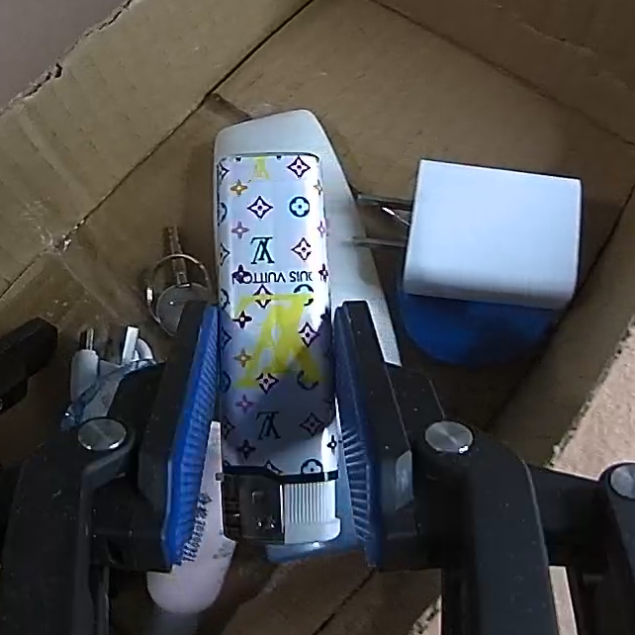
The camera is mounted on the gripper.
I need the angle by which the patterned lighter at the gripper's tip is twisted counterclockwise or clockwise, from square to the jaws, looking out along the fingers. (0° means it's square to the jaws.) 2° counterclockwise
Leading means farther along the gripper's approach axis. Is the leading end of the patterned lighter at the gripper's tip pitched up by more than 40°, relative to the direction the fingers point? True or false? true
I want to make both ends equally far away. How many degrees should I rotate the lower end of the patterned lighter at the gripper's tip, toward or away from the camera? 0°
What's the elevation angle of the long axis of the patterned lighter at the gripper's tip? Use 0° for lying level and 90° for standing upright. 14°
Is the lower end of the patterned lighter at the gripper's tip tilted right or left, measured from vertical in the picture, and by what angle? 2° right
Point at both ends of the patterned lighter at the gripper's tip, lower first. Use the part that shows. (283,544) and (269,152)
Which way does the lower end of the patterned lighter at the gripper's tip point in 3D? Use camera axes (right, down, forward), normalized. [0.05, 1.00, -0.05]
